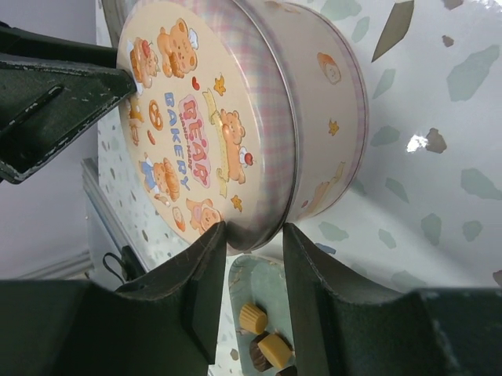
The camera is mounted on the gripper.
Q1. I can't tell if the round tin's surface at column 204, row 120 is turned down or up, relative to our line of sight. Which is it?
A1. down

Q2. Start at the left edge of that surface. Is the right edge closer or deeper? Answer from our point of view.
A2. closer

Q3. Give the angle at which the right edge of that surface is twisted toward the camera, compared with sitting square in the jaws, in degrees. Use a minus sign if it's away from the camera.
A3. 44

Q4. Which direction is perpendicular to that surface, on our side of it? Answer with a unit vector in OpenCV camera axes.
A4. (-0.71, 0.31, -0.63)

